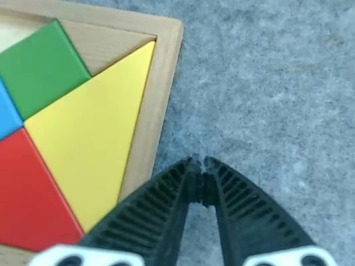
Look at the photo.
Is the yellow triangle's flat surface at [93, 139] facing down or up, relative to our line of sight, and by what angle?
Up by 5 deg.
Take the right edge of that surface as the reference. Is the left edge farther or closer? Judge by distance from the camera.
Farther.
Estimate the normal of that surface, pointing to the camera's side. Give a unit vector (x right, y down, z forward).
x=-0.14, y=-0.10, z=-0.99
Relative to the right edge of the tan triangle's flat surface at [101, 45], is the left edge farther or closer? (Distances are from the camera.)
Farther.
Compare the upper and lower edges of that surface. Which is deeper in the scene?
Upper.
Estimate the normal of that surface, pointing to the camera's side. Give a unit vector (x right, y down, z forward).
x=-0.15, y=-0.12, z=-0.98
